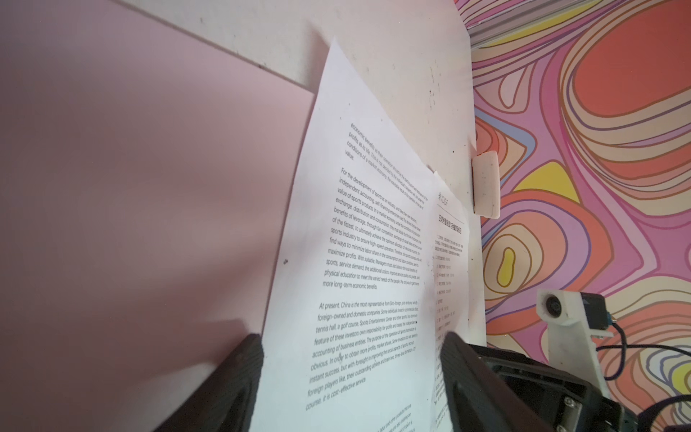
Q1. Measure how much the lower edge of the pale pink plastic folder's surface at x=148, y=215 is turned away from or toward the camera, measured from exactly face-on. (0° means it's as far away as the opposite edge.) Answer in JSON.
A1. {"direction": "toward", "degrees": 1}

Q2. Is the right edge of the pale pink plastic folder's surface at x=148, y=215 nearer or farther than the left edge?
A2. farther

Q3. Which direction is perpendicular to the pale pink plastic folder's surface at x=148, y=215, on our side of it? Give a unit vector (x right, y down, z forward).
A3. [0.79, -0.01, -0.61]

